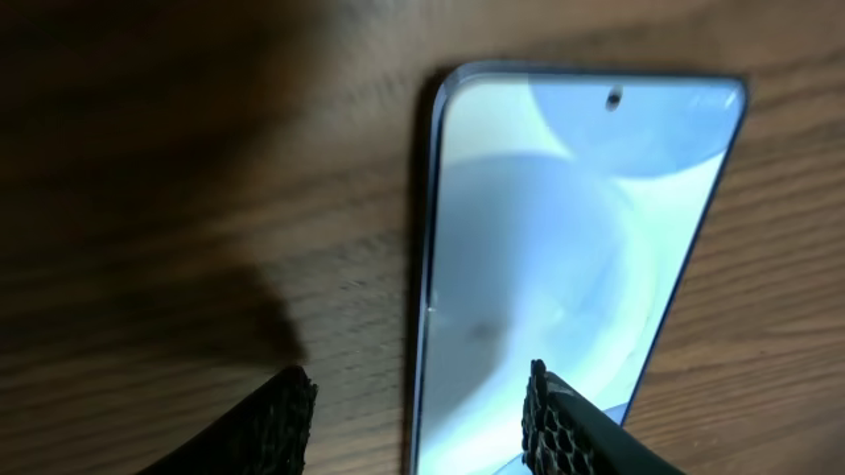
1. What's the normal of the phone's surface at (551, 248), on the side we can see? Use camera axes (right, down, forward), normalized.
[0.28, 0.48, -0.83]
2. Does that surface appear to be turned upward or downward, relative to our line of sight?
down
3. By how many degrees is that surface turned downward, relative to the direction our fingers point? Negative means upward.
4
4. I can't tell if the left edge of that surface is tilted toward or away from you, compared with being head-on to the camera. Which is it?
toward
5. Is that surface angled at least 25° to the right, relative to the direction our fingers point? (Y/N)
N
